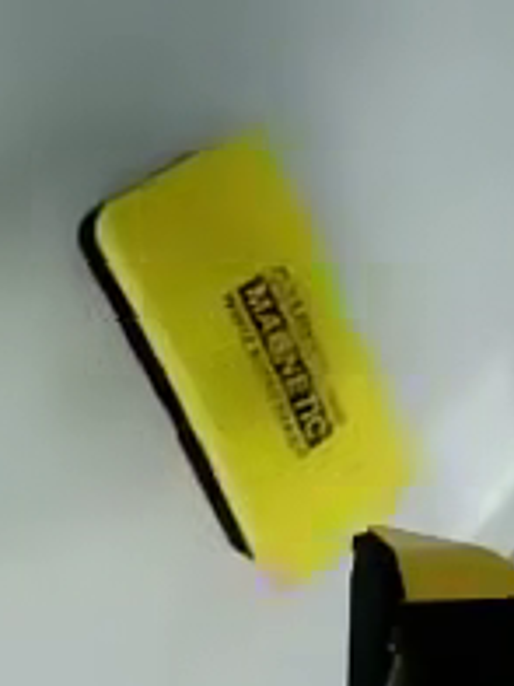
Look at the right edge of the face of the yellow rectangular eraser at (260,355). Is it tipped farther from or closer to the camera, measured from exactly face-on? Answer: Farther.
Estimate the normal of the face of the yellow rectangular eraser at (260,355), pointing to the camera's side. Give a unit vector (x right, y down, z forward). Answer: [0.47, 0.04, -0.88]
